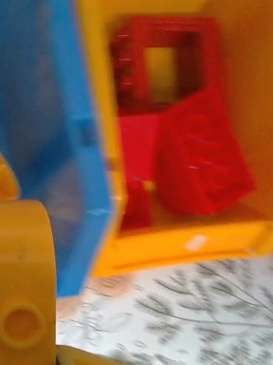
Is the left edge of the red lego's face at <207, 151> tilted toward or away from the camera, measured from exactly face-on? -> toward the camera
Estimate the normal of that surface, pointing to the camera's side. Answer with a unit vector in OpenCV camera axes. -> [0.42, 0.03, -0.91]
